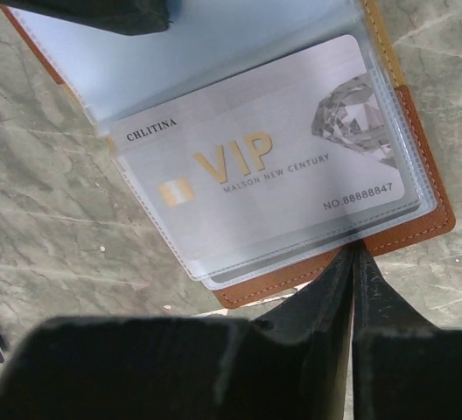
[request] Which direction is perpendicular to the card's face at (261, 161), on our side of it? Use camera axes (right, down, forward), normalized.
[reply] (-0.32, 0.40, -0.86)
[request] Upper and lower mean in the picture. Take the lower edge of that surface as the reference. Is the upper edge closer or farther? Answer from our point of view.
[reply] Closer
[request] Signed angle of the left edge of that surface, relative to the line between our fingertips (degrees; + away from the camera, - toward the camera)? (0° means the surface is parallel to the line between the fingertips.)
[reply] 0
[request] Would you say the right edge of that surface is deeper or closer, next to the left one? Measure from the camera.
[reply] Closer
